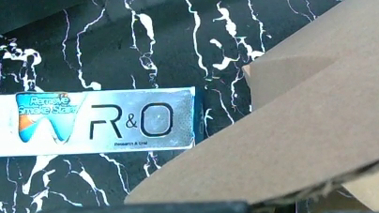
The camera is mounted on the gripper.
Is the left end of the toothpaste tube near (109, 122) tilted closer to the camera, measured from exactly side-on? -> no
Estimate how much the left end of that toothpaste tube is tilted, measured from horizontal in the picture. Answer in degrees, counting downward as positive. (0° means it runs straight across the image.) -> 2
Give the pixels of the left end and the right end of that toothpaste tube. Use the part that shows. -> (0, 126) and (197, 119)
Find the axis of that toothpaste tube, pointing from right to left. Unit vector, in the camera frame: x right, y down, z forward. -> (-0.97, 0.03, 0.22)
